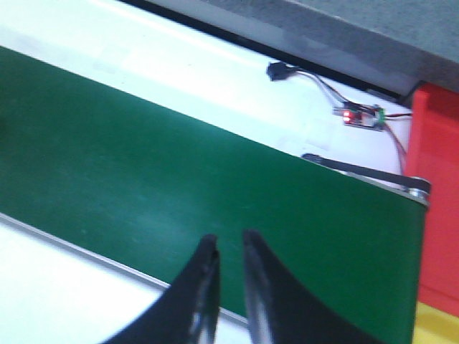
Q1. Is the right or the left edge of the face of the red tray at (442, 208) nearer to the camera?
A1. left

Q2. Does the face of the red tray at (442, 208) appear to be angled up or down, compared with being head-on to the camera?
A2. up

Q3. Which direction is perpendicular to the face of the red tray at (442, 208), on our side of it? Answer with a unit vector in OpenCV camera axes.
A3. x=0.09, y=-0.41, z=-0.91

